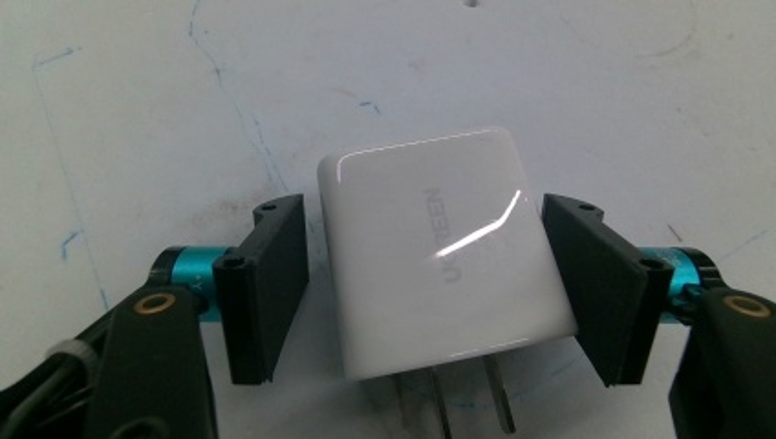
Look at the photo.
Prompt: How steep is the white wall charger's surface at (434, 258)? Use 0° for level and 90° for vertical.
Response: 2 degrees

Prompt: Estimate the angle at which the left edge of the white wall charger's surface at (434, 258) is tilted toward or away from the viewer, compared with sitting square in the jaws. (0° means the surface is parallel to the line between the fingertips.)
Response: 0 degrees

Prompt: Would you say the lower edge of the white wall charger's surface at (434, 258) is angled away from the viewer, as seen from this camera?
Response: no

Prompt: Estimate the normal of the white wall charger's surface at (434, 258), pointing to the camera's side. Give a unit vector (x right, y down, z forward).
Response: [0.00, -0.33, -0.94]

